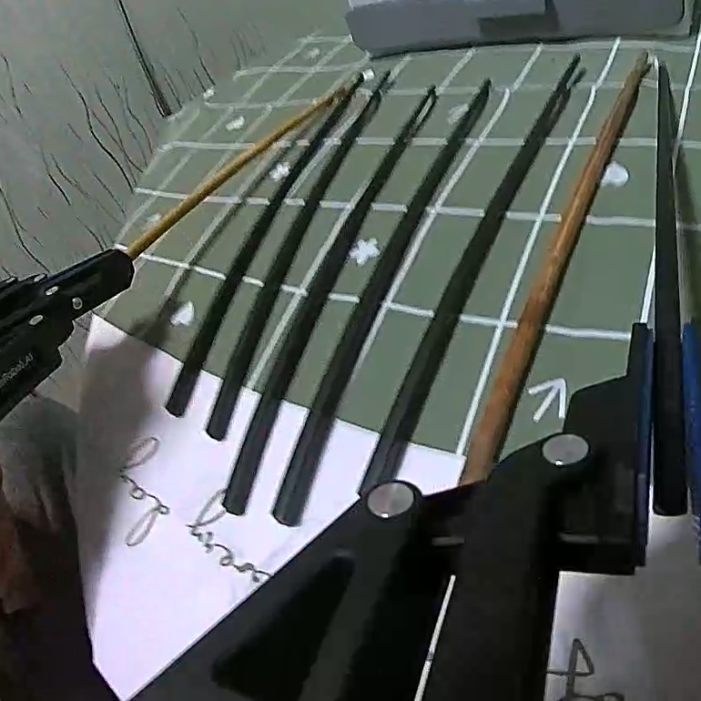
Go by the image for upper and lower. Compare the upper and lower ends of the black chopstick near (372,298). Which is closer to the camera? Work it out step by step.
Ends: upper (490,81); lower (282,524)
Axis, lower to upper (right, down, forward): (0.40, -0.83, 0.38)
Result: Lower
